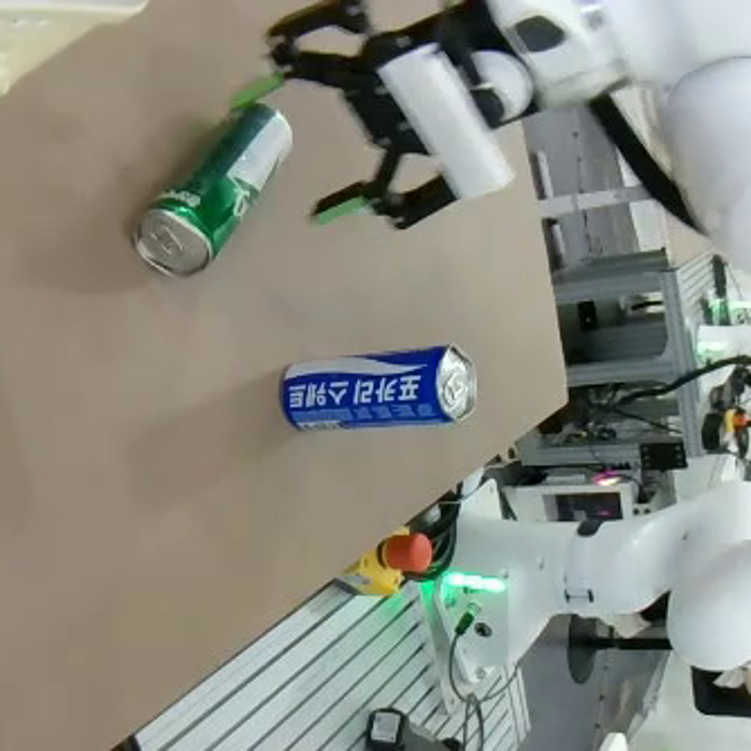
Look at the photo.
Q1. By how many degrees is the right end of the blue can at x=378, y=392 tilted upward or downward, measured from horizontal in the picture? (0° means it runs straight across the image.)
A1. upward by 5°

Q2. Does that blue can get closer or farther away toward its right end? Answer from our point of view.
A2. closer

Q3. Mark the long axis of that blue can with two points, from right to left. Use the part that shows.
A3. x=476, y=384 and x=279, y=401

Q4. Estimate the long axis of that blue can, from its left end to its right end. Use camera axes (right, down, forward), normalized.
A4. (0.88, -0.08, -0.46)

